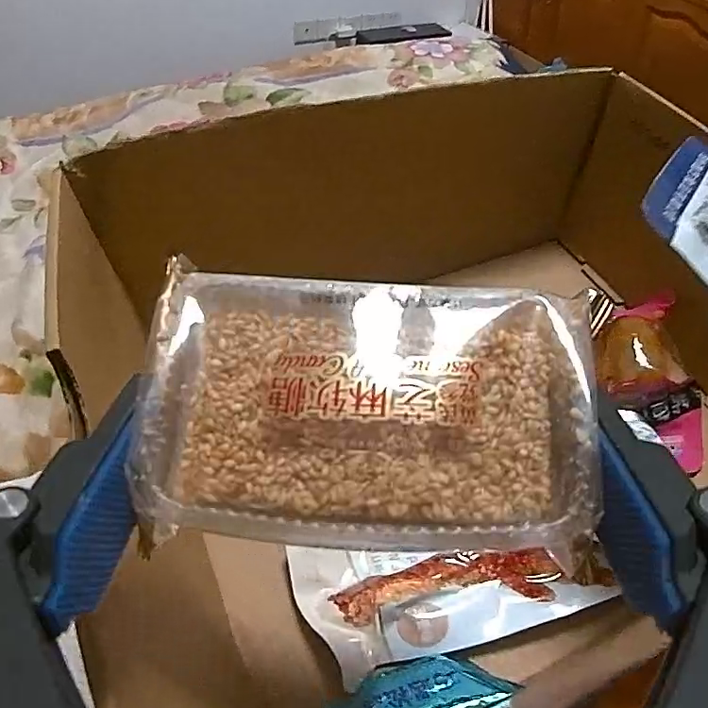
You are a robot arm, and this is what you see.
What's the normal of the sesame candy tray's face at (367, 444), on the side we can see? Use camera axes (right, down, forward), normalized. x=0.04, y=-0.44, z=-0.90
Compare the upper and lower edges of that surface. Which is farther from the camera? upper
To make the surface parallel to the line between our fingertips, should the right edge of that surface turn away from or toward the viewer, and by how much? turn it 2 degrees toward the viewer
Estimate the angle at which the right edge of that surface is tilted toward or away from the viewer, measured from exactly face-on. 4 degrees away
